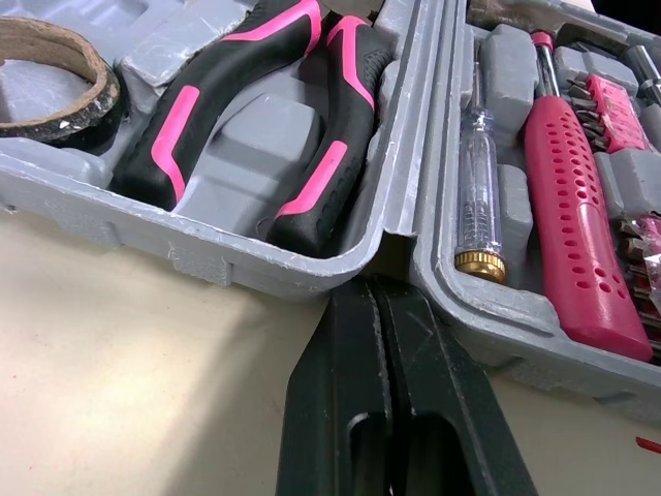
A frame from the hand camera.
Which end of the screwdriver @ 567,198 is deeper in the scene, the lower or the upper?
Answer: the upper end
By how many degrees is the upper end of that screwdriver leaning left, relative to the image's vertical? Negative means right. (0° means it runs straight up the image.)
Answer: 12
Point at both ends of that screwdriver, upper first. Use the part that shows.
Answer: 532,34 and 600,362
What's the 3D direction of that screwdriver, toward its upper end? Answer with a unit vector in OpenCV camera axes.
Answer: x=0.22, y=-0.75, z=0.62
